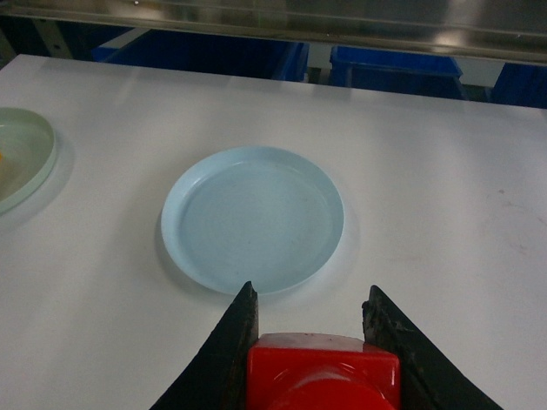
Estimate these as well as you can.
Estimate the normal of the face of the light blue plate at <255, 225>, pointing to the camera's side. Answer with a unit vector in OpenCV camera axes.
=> (0.00, -0.60, -0.80)
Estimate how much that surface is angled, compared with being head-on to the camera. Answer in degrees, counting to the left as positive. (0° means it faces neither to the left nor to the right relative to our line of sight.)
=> 3
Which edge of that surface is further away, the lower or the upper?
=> upper
